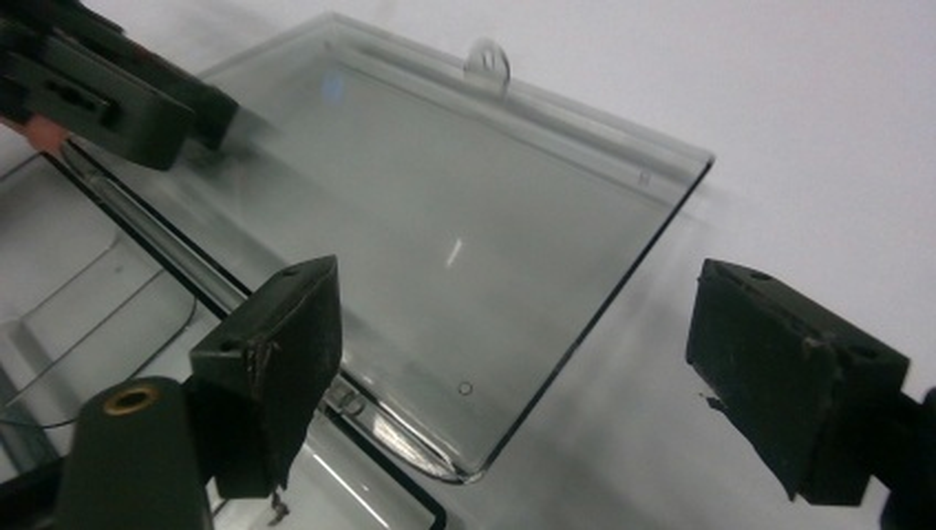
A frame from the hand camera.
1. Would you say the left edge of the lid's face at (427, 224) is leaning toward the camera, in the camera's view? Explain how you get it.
Normal (right, down, forward): x=-0.13, y=-0.52, z=-0.84
Result: no
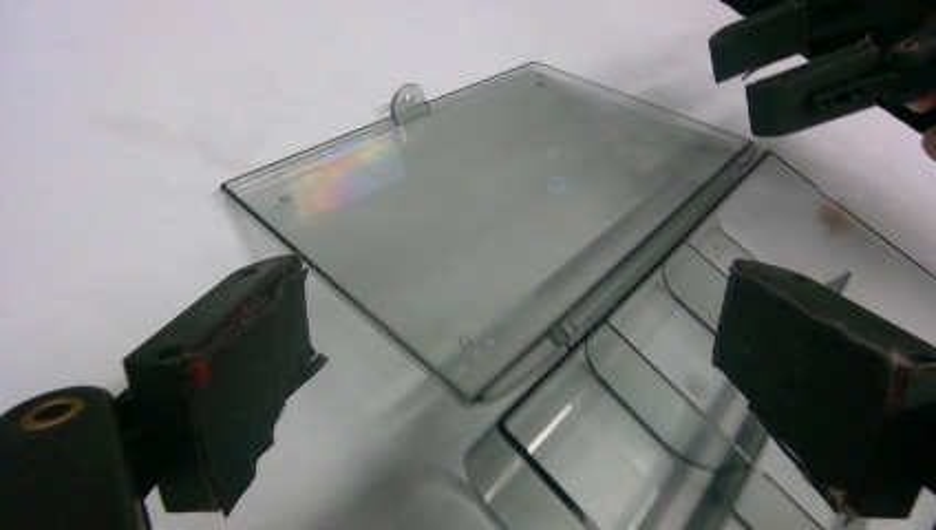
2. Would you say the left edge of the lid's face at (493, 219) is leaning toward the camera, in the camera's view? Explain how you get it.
Normal (right, down, forward): x=0.26, y=-0.54, z=-0.80
Result: yes
